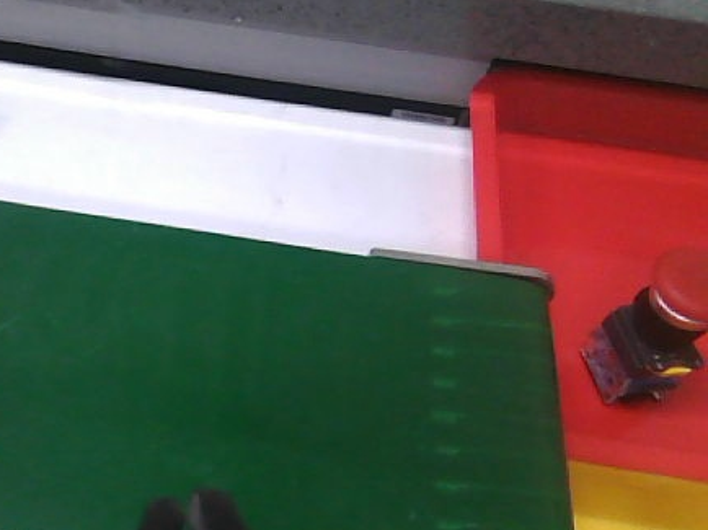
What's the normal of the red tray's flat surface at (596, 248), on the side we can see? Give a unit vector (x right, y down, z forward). x=0.21, y=-0.62, z=-0.75
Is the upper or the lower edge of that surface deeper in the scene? upper
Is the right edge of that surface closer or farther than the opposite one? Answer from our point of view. farther
